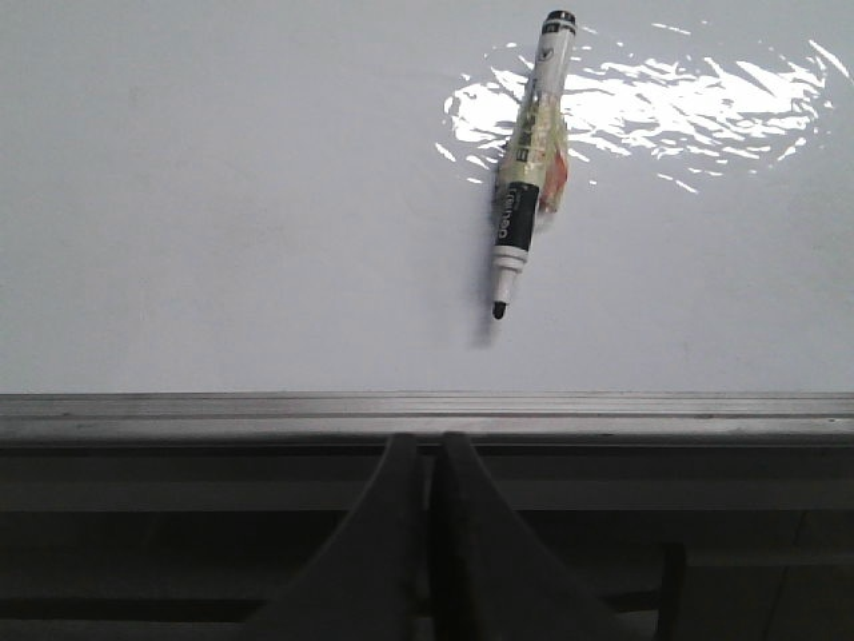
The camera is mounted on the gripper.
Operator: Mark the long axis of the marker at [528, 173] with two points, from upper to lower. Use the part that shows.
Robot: [563, 10] and [497, 318]
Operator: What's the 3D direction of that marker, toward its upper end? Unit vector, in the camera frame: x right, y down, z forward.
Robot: [0.22, -0.97, 0.14]
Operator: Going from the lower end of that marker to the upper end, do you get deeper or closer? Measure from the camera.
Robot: deeper
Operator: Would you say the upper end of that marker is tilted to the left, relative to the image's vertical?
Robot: no
